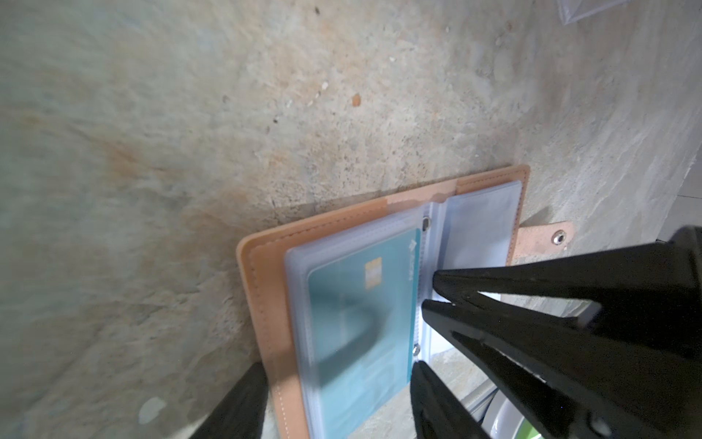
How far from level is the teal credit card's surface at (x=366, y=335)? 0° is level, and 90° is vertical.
1 deg

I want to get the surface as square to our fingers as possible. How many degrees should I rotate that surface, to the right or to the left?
Turn it 29 deg to the left

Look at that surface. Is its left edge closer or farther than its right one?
Closer

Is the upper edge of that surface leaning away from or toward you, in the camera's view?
Toward me

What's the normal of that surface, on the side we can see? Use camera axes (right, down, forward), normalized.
(0.53, 0.28, -0.80)

